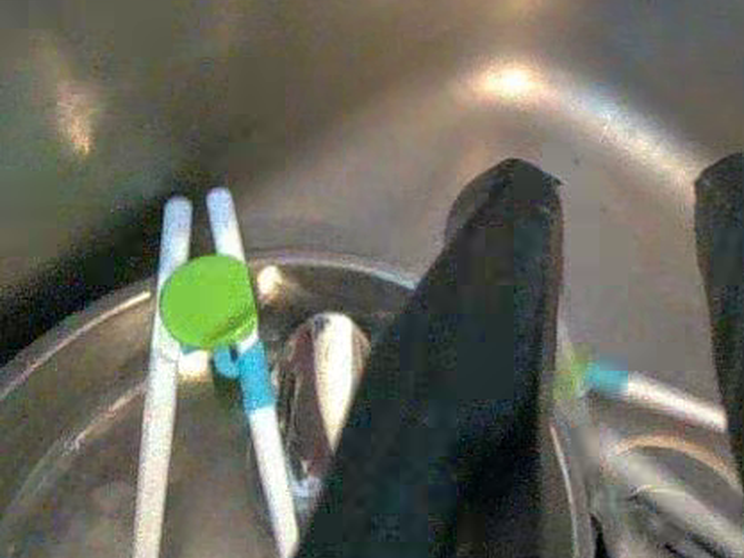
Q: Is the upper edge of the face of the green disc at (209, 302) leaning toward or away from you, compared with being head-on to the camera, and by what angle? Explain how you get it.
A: Normal (right, down, forward): x=0.22, y=-0.34, z=-0.91
Result: Away by 19 degrees.
